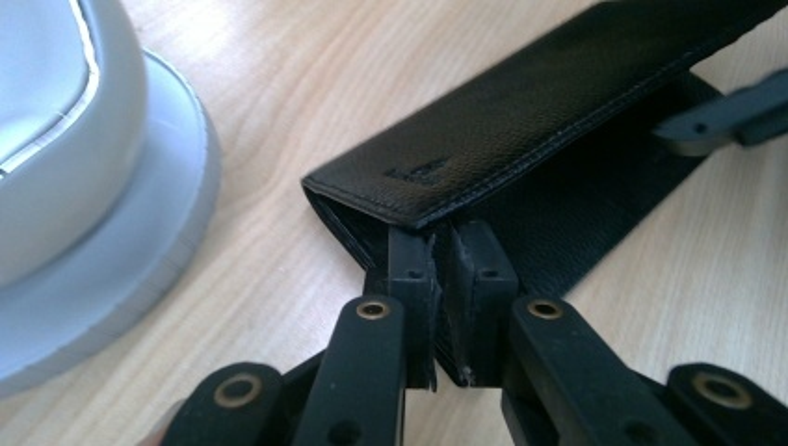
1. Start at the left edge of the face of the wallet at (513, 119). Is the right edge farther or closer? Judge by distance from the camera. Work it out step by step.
Normal (right, down, forward): [-0.35, -0.76, -0.55]
Result: closer
